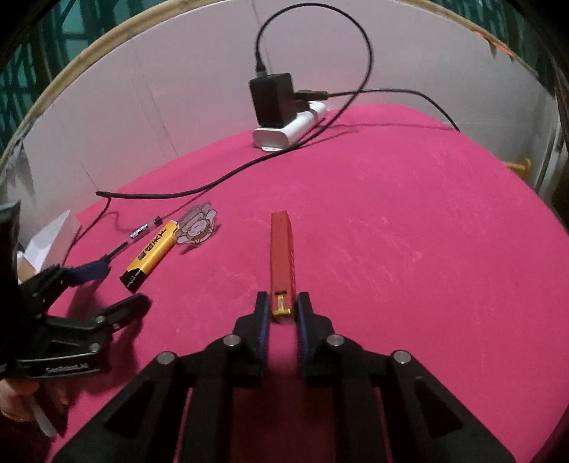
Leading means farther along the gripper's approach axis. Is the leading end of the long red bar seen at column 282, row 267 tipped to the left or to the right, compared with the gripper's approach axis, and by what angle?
to the left by 1 degree
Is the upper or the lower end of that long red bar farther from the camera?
the upper end
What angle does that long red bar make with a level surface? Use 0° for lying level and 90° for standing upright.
0 degrees
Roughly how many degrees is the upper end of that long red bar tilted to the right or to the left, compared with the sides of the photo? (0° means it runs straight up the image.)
to the left by 1 degree
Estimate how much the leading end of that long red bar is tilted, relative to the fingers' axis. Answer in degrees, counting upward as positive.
35
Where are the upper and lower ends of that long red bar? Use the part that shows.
column 281, row 211 and column 284, row 323
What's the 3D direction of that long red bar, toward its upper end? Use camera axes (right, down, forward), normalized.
[-0.03, -0.74, 0.68]
